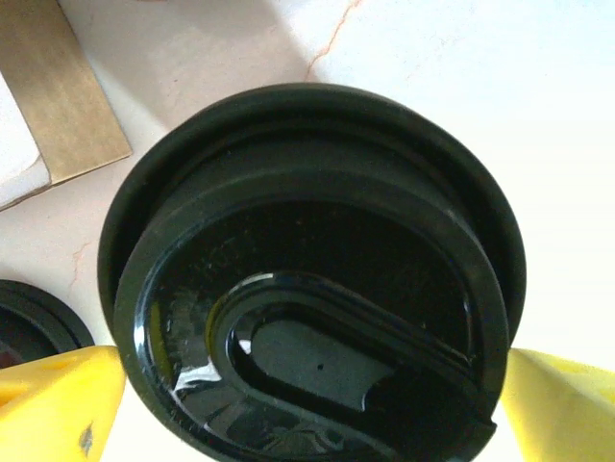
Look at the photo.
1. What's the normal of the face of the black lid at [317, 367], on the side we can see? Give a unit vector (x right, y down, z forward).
(-0.07, 0.36, -0.93)
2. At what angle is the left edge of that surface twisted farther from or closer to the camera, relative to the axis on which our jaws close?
Farther by 4 degrees
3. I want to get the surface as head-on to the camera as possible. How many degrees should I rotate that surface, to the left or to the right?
Turn it right by 4 degrees
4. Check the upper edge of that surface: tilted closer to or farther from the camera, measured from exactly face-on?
Closer
